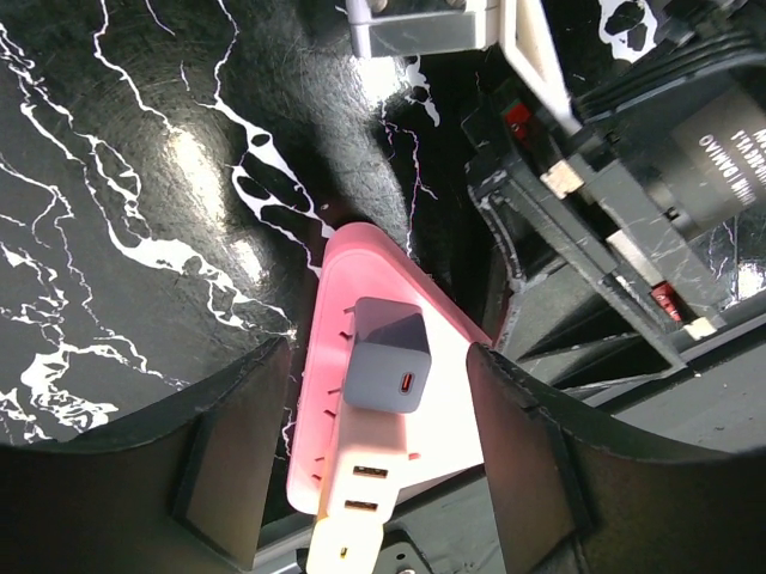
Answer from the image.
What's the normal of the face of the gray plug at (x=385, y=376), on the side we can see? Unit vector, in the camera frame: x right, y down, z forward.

[0.00, 0.32, -0.95]

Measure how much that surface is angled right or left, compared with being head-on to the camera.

1° right.

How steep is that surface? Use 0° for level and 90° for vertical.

14°.

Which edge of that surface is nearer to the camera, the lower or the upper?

Upper.

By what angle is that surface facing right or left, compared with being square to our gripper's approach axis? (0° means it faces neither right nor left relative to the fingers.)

1° right.

